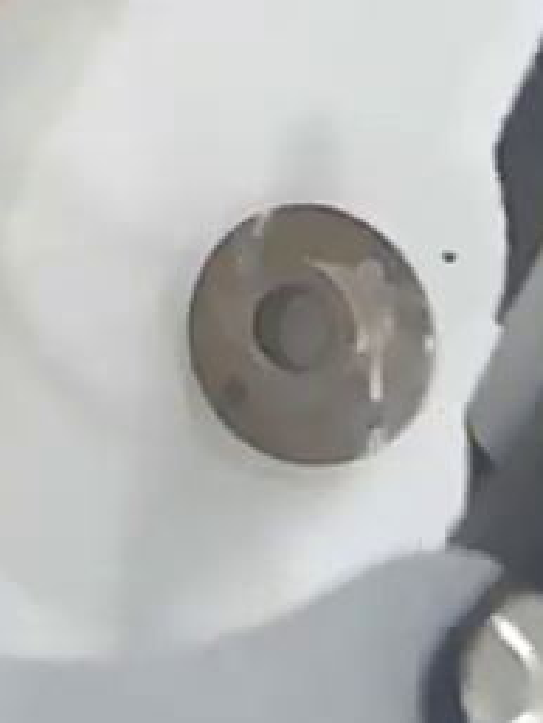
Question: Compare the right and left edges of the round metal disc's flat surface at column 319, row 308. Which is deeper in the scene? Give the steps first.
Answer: Normal (right, down, forward): x=-0.27, y=-0.11, z=-0.96
Result: the left edge

